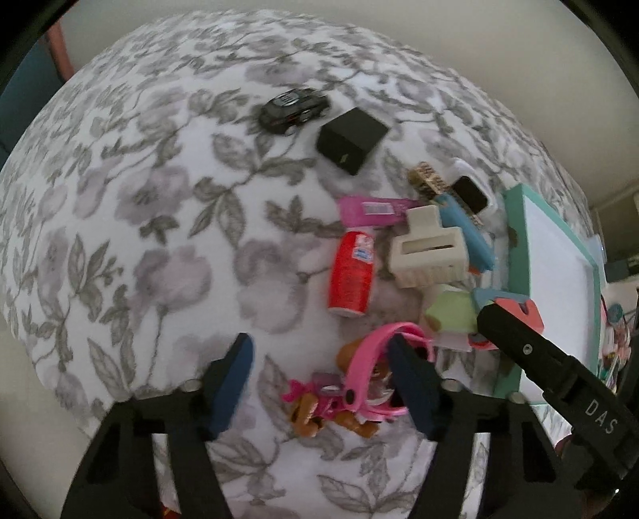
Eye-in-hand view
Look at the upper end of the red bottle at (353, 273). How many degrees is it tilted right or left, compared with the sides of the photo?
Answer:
right by 11°
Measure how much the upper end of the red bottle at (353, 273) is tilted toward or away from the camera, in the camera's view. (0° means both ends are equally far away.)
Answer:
away from the camera by 15°
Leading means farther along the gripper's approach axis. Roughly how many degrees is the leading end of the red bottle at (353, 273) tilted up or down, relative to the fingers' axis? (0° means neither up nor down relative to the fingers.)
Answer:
up by 62°
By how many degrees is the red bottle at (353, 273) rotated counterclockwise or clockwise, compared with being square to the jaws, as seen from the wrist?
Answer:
clockwise by 14°
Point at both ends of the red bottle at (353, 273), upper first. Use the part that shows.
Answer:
(361, 230) and (345, 316)
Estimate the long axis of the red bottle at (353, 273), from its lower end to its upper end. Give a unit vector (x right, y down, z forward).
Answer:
(0.21, -0.94, 0.28)
